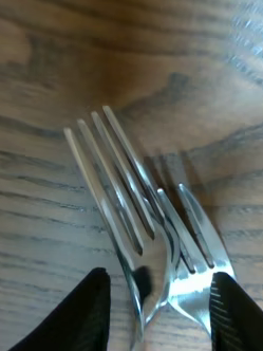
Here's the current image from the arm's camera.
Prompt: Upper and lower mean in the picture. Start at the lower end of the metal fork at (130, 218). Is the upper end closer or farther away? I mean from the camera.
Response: Closer

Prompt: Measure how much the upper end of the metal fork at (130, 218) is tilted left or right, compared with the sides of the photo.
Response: Left by 18°

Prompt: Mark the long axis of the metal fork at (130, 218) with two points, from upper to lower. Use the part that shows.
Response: (94, 110) and (169, 334)

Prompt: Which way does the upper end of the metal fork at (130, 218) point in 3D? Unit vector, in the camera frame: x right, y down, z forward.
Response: (-0.28, -0.89, -0.37)

